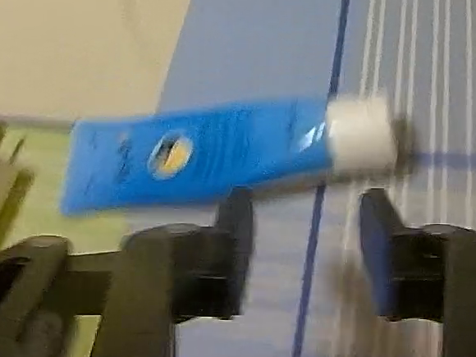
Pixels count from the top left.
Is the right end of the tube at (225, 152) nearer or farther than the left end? Nearer
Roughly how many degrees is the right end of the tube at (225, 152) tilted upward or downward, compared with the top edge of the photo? Up by 8°
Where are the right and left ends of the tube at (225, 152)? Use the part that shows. (394, 126) and (56, 173)
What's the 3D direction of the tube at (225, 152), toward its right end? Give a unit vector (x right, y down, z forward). [0.90, -0.11, -0.42]
